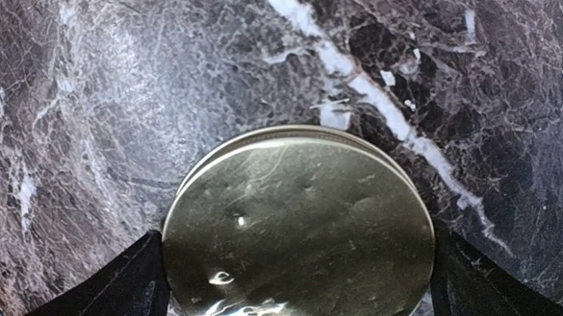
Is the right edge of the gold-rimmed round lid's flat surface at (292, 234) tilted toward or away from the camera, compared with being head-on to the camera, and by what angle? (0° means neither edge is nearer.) 2 degrees toward
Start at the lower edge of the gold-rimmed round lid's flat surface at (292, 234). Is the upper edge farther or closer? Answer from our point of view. closer
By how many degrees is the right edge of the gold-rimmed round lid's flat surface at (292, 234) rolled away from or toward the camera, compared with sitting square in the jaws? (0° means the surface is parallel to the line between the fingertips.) 0 degrees
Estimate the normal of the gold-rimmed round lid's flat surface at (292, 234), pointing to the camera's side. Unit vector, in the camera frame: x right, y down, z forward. x=-0.06, y=0.23, z=-0.97
